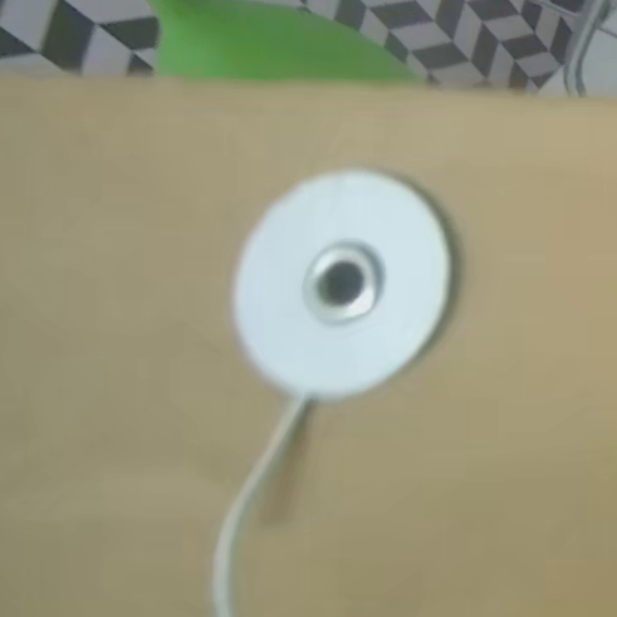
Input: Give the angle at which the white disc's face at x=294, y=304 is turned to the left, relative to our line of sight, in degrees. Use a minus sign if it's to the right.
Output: 36
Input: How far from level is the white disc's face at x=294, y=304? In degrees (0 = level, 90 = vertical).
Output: 44°
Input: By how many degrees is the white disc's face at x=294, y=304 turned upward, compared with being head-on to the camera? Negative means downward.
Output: -14
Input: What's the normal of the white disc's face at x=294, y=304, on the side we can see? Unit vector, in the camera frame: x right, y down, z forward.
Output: x=-0.56, y=0.21, z=-0.80
